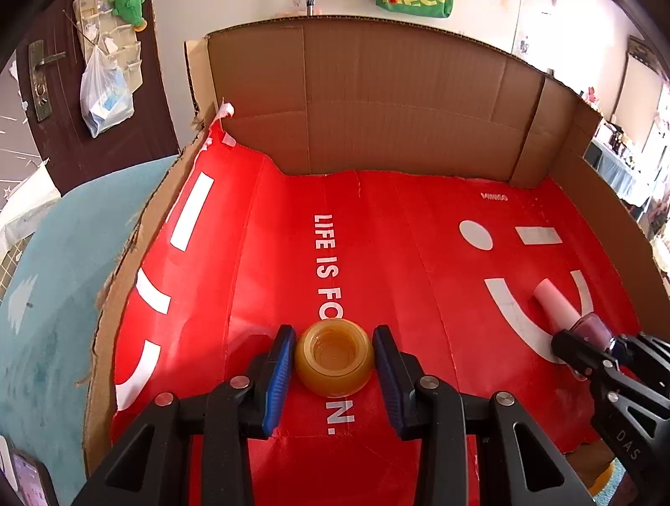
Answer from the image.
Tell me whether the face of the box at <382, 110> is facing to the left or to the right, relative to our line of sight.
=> right
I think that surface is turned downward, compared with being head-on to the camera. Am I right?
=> yes
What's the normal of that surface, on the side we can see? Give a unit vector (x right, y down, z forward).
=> (0.07, 0.76, -0.65)
